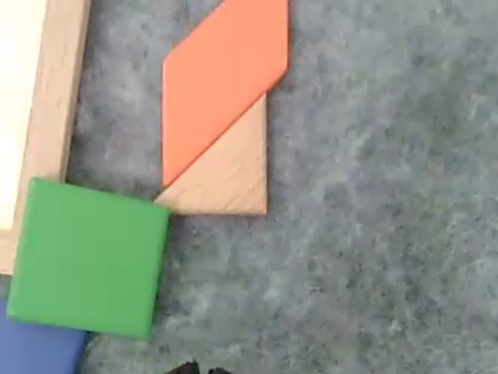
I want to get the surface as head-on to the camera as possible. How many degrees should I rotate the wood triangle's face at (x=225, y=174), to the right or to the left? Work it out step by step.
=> Normal (right, down, forward): [0.16, -0.19, -0.97]
Result: turn it 7° to the left
